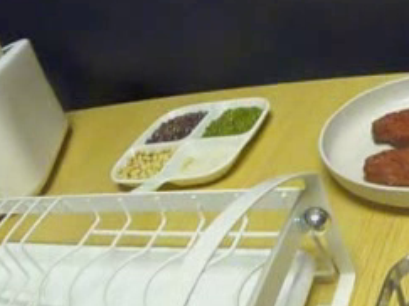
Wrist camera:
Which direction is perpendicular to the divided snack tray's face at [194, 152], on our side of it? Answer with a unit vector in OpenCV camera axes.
x=-0.36, y=-0.81, z=-0.46

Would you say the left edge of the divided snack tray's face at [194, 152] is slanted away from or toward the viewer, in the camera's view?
Away

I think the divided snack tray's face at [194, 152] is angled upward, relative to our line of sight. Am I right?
Yes

